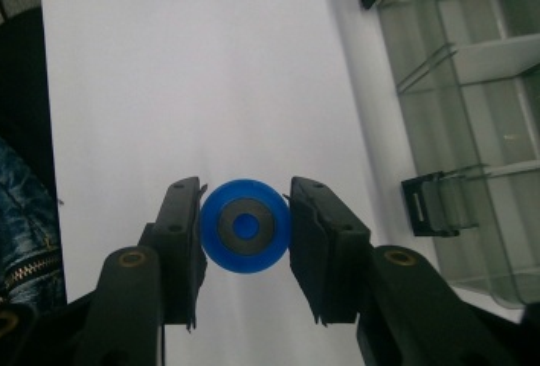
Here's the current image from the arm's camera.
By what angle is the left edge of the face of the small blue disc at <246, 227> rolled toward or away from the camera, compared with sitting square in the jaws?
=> 0 degrees
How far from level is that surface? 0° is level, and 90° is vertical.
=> 13 degrees
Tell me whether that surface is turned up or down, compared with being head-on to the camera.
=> down
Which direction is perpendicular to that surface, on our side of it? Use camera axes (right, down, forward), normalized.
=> x=0.17, y=0.09, z=-0.98
